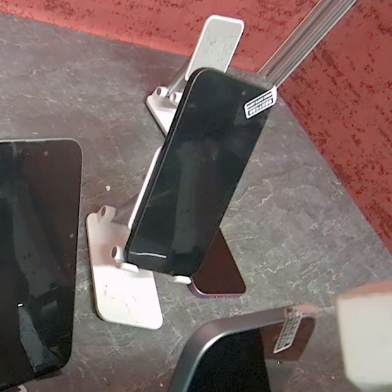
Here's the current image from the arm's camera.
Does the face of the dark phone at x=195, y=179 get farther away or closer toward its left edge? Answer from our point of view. Closer
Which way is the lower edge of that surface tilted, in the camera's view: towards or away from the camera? Away from the camera
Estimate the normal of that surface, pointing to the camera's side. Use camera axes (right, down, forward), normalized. x=0.51, y=0.31, z=-0.80
